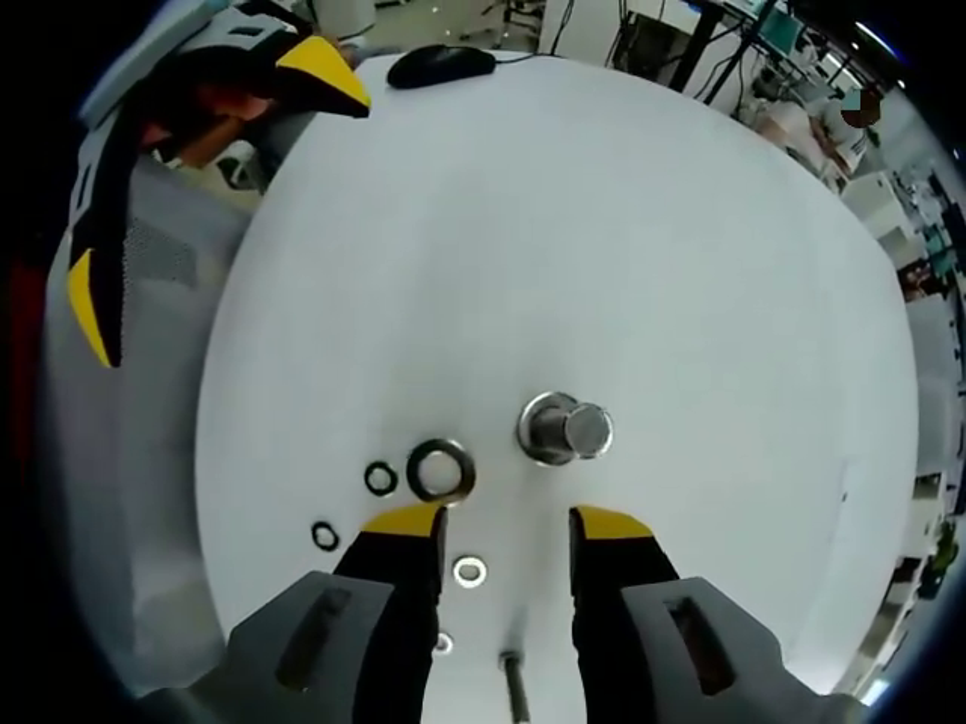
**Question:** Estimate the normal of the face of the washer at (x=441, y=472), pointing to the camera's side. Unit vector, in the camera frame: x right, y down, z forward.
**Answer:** [0.00, -0.20, -0.98]

